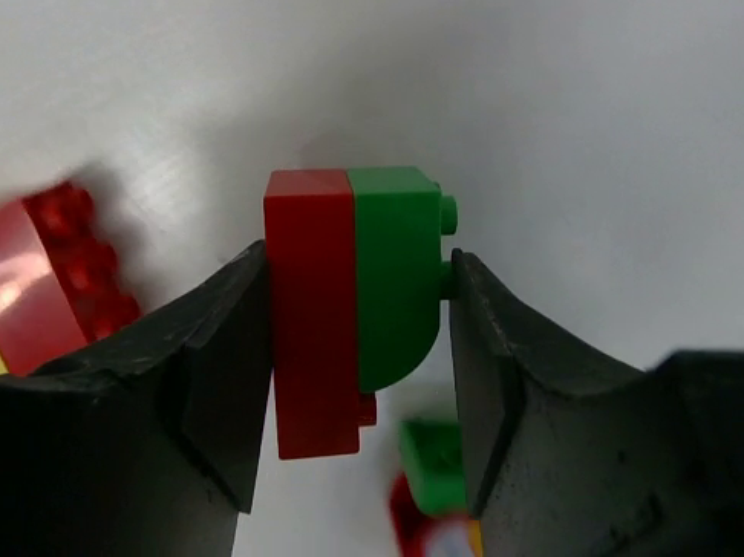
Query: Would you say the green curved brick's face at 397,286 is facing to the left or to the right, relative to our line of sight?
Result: right
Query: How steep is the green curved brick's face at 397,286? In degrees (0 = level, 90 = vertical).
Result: 1 degree
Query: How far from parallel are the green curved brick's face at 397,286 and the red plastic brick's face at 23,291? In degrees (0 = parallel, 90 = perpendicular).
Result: 2 degrees
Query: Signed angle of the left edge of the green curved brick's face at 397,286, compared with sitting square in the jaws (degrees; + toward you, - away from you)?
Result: 10
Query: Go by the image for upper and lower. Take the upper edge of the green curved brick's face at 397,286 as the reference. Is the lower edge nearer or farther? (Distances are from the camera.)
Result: farther
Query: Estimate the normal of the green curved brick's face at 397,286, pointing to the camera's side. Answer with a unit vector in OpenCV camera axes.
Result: x=0.14, y=0.30, z=-0.94
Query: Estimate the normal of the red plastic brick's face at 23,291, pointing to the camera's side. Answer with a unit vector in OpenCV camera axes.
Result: x=0.15, y=0.27, z=-0.95
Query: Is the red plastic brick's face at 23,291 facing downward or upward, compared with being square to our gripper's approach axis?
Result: up
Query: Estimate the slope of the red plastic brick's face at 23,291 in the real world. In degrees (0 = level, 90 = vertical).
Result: 1 degree
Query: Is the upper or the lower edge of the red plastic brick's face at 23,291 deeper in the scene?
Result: lower
